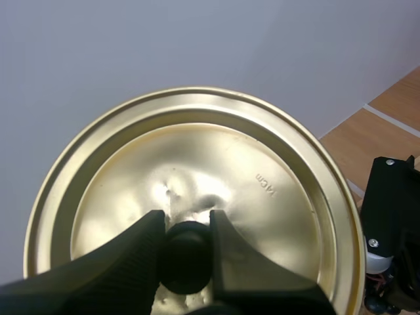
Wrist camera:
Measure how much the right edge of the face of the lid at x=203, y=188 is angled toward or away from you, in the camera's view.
6° toward

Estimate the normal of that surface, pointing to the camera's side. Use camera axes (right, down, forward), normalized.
x=-0.08, y=-0.14, z=-0.99

